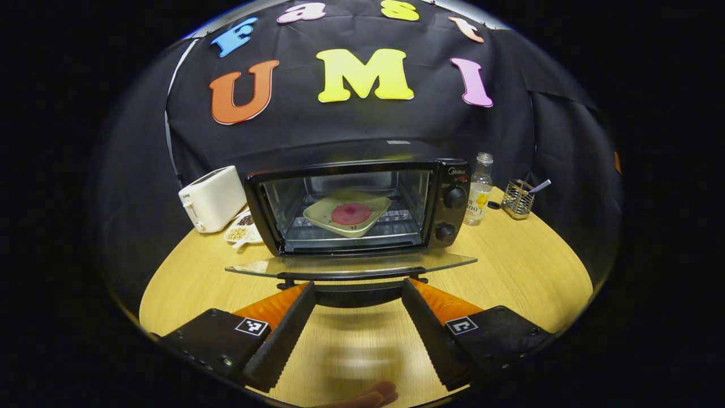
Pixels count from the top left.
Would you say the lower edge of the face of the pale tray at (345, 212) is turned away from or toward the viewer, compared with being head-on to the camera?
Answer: Toward
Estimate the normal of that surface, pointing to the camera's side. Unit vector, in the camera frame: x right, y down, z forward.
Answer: x=-0.02, y=-0.85, z=-0.52
